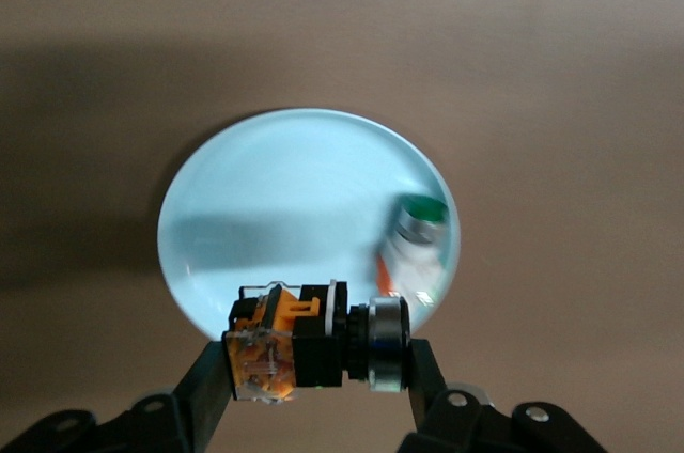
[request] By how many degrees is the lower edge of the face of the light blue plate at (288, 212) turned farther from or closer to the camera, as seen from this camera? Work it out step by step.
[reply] Normal (right, down, forward): [0.09, 0.49, -0.87]
Result: 27° farther
